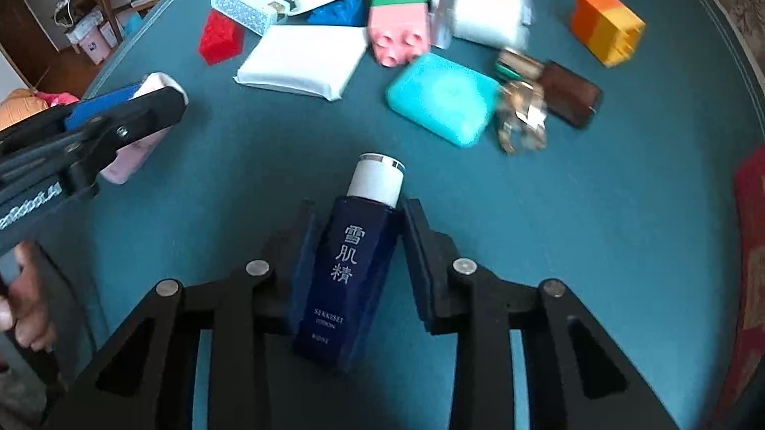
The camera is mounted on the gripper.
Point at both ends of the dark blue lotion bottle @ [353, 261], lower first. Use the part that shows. [322, 366] and [382, 155]
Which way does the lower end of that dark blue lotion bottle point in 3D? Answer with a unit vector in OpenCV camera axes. (-0.23, 0.95, -0.22)
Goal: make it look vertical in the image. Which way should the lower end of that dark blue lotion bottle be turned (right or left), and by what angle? Turn it 16 degrees right.
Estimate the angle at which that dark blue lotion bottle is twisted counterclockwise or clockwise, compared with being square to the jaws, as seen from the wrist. 20 degrees clockwise.
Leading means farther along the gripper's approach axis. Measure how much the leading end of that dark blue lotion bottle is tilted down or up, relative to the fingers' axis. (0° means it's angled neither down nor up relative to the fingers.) 48 degrees up.
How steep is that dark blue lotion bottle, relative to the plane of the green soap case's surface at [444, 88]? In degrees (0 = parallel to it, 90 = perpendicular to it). 0 degrees.
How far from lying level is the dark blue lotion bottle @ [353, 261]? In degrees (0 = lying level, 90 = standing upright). 3 degrees.
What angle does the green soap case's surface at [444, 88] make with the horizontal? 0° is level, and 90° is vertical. 3 degrees.
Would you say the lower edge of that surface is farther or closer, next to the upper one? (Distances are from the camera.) Closer.
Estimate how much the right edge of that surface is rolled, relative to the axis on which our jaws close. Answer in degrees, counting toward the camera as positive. 13
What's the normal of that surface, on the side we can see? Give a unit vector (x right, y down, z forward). (-0.16, -0.25, -0.95)
